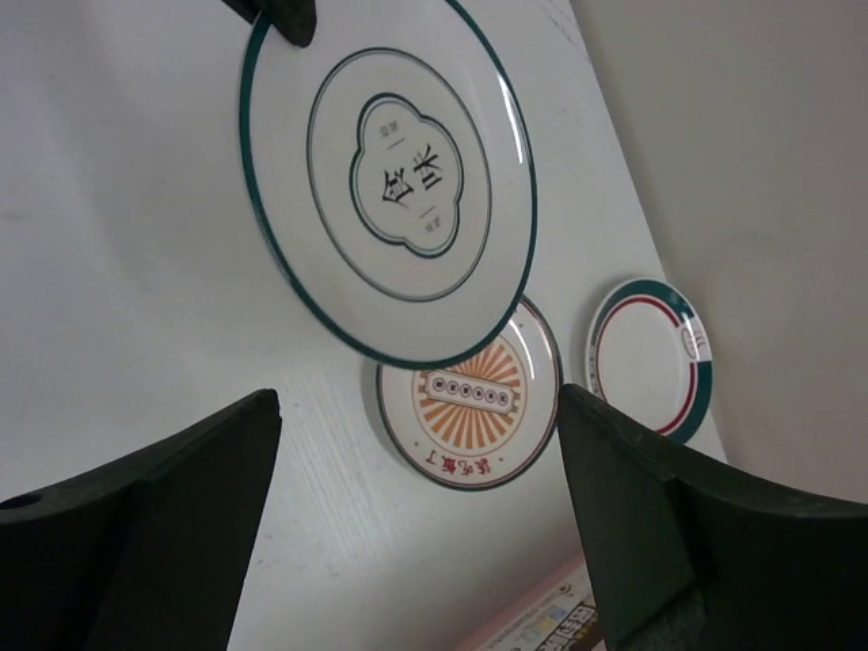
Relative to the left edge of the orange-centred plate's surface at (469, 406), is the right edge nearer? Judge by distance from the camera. no
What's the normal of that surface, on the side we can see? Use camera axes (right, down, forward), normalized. [0.44, -0.11, -0.89]
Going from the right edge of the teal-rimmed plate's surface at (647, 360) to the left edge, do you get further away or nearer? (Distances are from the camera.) nearer
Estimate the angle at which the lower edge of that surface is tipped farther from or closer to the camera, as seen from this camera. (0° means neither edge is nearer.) closer to the camera by 4°
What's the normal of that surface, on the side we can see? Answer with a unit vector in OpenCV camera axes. [0.41, -0.09, -0.91]
